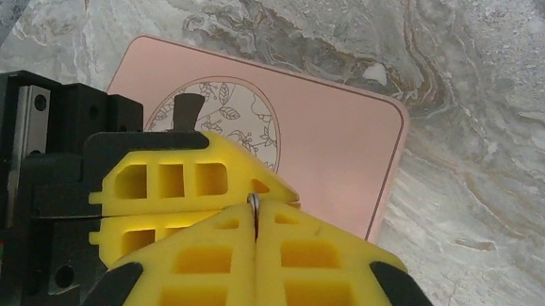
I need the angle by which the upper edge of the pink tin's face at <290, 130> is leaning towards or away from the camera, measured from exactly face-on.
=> Away by 13°.
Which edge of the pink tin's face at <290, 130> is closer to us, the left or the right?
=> Right.
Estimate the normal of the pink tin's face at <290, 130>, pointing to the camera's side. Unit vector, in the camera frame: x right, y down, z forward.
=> (-0.32, -0.16, -0.93)
